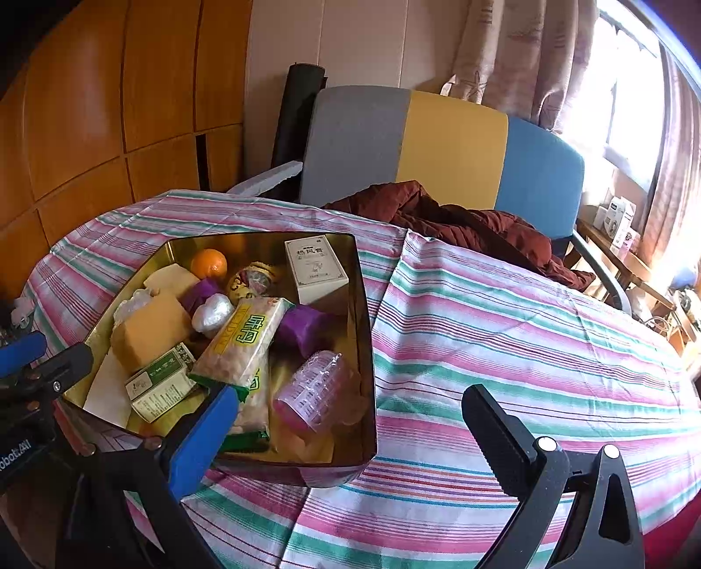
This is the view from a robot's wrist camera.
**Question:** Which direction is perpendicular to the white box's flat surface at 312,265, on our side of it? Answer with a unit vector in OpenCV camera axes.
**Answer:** [0.04, -0.78, -0.63]

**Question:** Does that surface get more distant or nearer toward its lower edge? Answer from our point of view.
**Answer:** Nearer.

